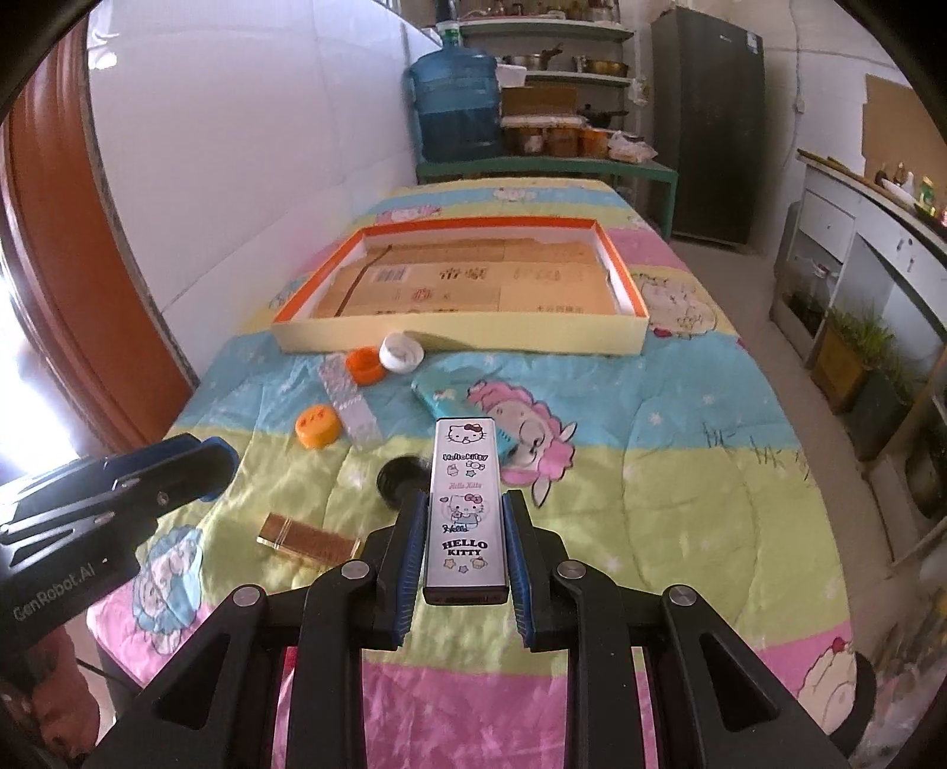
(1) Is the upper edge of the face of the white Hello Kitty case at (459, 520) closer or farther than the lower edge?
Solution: Farther
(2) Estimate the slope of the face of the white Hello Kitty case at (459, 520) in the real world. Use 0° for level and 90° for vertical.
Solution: 3 deg
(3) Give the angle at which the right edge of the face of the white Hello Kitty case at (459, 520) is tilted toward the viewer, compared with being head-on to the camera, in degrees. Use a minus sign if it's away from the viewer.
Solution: 7
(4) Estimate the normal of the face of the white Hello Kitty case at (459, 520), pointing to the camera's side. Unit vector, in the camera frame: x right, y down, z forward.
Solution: [-0.09, -0.76, -0.65]
